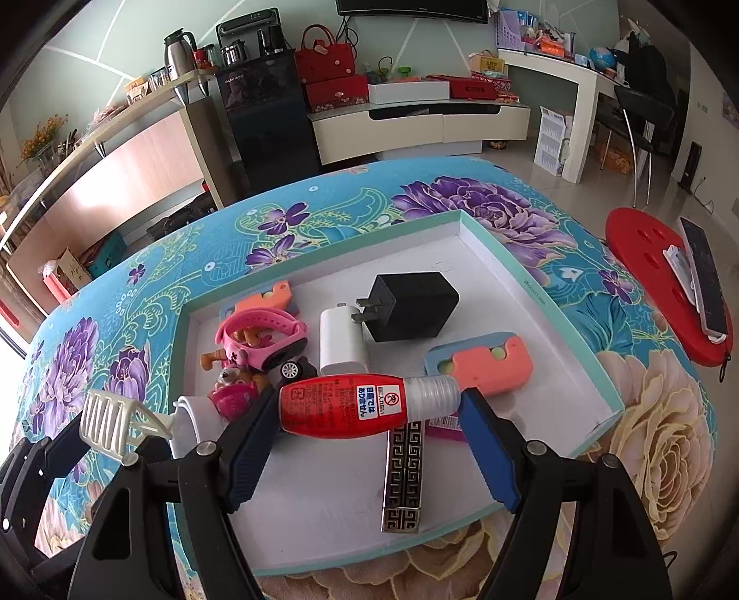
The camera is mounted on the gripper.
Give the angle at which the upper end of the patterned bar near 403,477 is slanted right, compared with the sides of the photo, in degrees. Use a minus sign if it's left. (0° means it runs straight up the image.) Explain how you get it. Ends: upper 406,421; lower 398,532
Result: 4
